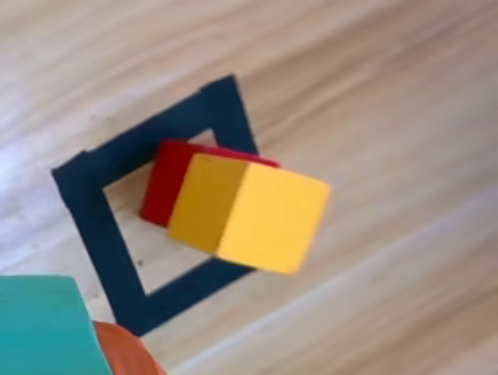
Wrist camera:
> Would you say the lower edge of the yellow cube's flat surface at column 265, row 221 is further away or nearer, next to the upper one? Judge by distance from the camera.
Further away
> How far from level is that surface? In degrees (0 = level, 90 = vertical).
9°
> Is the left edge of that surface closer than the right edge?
Yes
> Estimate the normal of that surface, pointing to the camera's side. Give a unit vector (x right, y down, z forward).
[0.53, 0.29, -0.80]
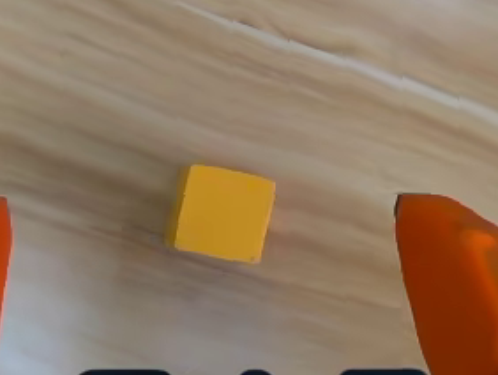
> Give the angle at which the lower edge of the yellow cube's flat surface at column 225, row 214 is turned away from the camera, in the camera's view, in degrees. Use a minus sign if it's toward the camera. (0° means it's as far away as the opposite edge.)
-1
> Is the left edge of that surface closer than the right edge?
Yes
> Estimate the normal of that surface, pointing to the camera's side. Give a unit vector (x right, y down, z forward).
[0.21, -0.06, -0.97]
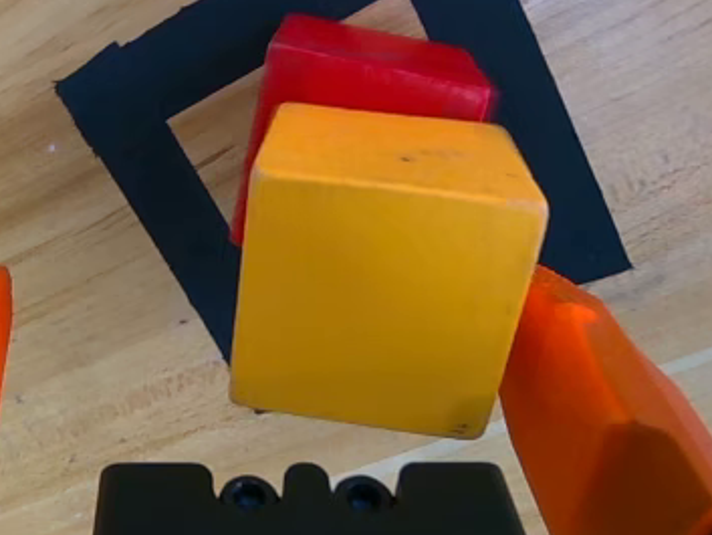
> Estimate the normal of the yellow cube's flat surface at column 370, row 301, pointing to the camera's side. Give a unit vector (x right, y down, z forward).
[0.00, 0.40, -0.92]
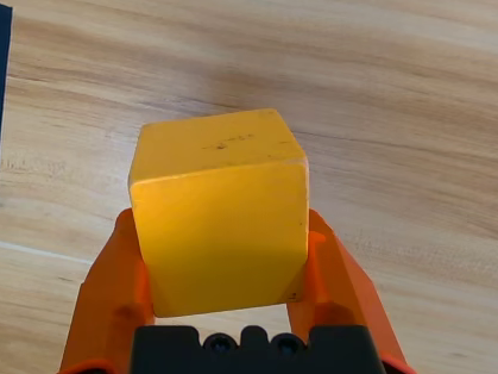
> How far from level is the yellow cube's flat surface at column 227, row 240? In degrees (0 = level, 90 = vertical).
13°
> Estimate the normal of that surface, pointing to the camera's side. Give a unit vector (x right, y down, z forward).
[0.12, 0.43, -0.90]
